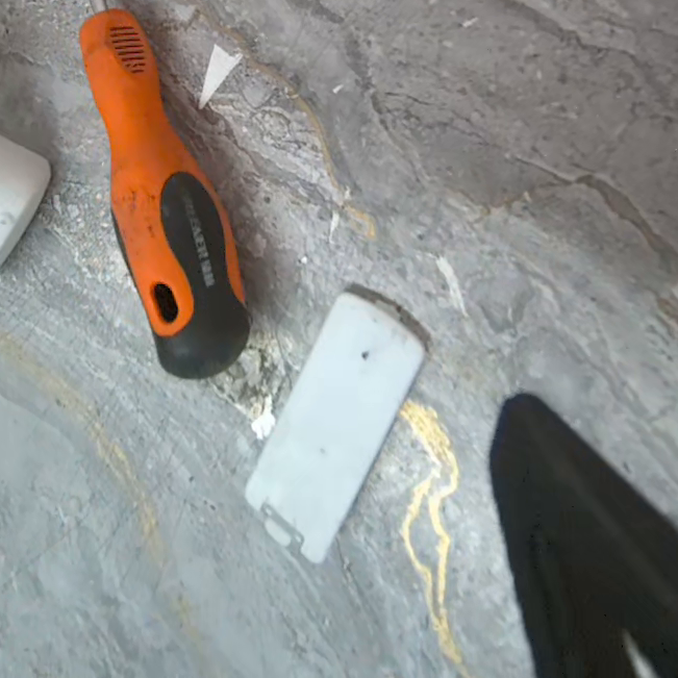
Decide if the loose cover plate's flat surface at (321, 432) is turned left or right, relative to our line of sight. Left
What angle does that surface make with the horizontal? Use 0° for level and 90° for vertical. 6 degrees
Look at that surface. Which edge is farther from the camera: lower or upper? Lower
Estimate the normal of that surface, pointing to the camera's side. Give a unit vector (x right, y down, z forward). x=-0.34, y=0.33, z=-0.88
